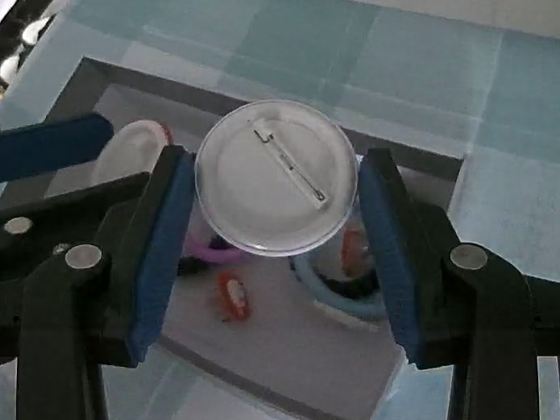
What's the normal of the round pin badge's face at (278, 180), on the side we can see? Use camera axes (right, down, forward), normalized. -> [-0.04, -0.17, -0.98]
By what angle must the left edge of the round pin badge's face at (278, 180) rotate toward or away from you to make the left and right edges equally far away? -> Turn it 3 degrees toward me
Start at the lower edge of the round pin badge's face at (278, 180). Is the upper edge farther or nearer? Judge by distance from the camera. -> Farther
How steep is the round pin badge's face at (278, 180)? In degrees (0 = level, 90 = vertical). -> 16 degrees
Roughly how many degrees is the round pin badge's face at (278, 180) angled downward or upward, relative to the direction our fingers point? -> 45 degrees up
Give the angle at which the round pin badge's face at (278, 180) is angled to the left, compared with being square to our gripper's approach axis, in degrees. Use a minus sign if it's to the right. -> 4
